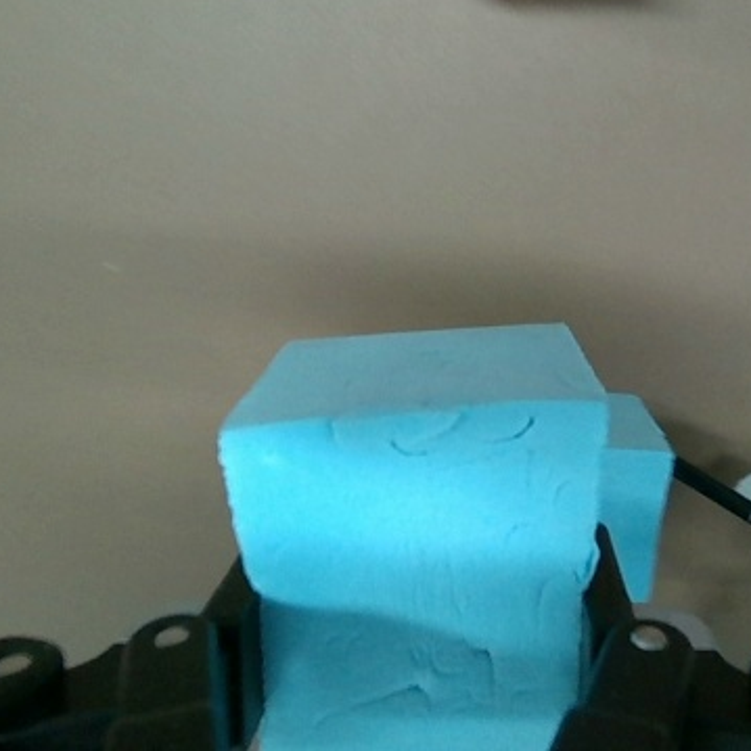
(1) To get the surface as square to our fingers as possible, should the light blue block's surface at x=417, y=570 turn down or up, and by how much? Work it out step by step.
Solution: Normal (right, down, forward): (-0.08, 0.30, -0.95)
Fingers: (0.13, -0.23, 0.96)
Result: turn it up by 4°
